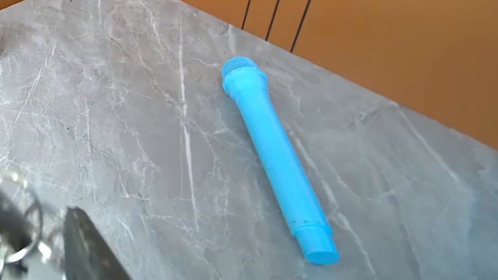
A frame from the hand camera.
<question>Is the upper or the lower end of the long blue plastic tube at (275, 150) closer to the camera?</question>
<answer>lower</answer>
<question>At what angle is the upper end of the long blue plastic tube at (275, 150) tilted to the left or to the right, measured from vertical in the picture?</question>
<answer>left by 23 degrees</answer>
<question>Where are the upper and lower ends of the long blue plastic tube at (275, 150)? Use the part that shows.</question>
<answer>(236, 57) and (324, 264)</answer>
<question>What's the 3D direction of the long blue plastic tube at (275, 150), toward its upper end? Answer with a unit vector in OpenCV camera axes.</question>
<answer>x=-0.21, y=-0.80, z=0.56</answer>
